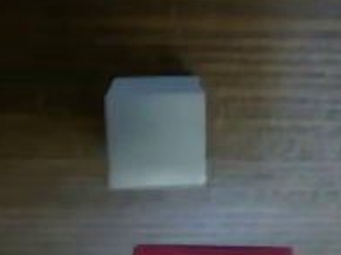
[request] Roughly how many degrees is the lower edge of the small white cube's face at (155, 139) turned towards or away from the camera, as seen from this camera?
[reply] 15 deg away
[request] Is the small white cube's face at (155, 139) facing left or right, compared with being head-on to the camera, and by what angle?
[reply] 3 deg right
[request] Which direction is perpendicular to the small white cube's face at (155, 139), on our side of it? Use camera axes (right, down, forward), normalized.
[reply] (0.07, 0.24, -0.97)
